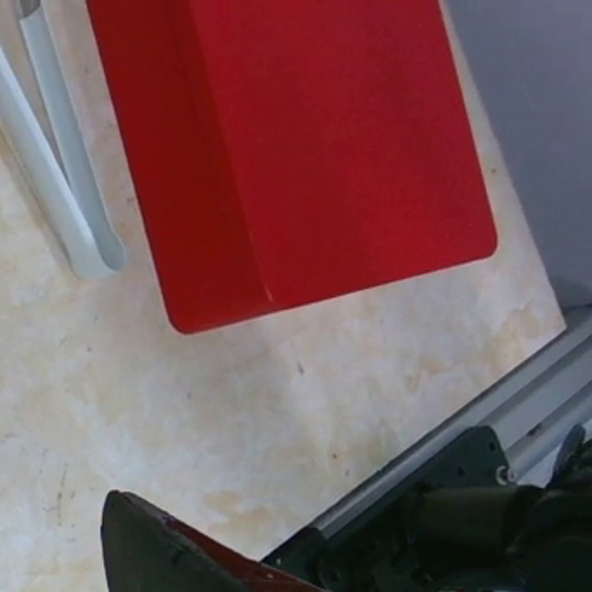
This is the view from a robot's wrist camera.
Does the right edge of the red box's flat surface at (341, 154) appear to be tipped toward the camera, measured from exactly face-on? no
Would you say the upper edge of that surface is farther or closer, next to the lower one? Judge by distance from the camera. farther
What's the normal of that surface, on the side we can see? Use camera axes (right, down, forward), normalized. [0.76, -0.21, -0.61]
